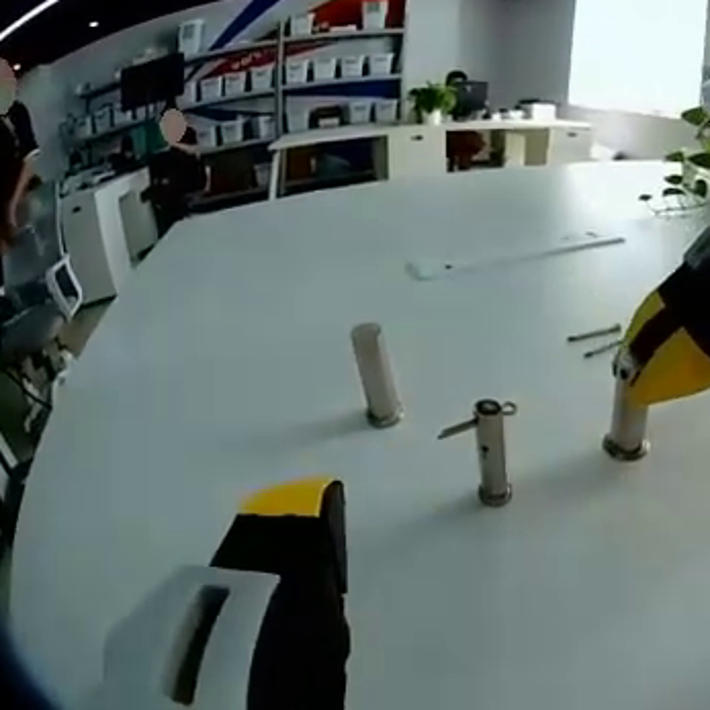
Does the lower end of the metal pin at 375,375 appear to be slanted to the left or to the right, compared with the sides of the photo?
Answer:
Right
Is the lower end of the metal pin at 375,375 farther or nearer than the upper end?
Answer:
Farther
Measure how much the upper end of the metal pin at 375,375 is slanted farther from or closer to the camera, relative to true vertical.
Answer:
1 degree farther
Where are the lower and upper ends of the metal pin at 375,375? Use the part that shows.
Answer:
389,426 and 364,323
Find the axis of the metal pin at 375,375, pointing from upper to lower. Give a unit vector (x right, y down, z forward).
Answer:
(0.20, 0.83, 0.51)
